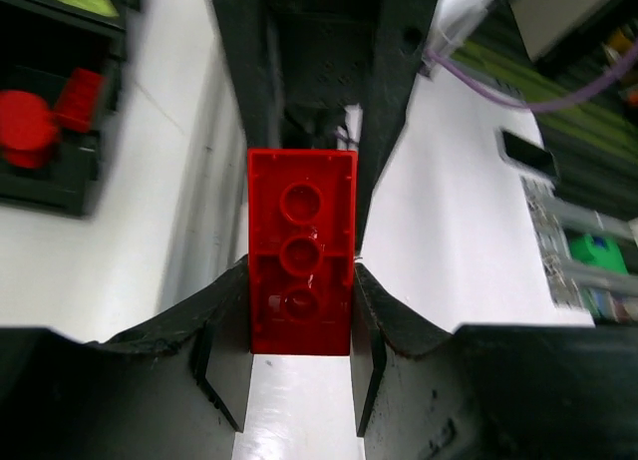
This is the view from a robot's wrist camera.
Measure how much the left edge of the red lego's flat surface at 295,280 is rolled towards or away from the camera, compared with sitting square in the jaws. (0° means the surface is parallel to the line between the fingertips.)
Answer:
1 degree towards the camera.
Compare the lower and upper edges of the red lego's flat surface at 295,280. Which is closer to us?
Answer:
The upper edge.
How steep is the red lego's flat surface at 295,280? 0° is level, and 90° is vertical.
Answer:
42 degrees.
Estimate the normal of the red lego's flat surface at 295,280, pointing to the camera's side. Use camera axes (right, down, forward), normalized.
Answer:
x=0.02, y=0.16, z=-0.99
